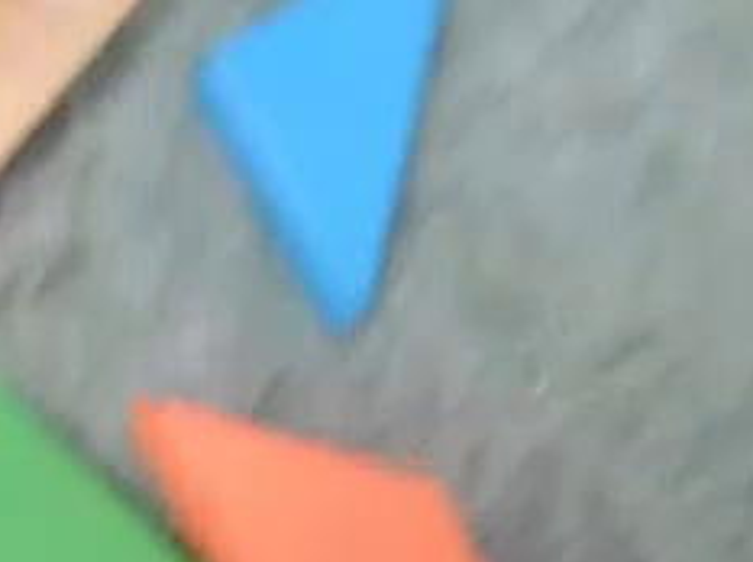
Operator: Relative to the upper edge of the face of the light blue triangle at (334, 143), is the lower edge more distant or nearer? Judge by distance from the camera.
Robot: nearer
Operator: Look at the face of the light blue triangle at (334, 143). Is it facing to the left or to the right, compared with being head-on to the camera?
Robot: right
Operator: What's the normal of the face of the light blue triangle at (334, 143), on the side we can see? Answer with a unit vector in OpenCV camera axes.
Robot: [0.42, -0.24, -0.88]
